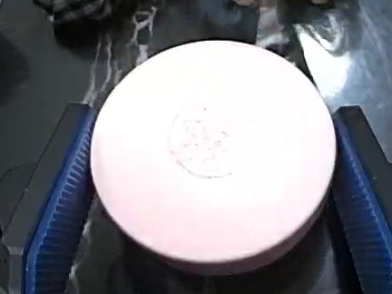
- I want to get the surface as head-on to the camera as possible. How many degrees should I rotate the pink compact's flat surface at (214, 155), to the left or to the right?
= turn it 6 degrees right
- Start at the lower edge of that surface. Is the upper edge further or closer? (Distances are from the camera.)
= further
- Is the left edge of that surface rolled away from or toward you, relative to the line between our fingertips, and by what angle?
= 6 degrees away
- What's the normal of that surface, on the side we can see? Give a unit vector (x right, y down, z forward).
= x=-0.13, y=-0.36, z=-0.92
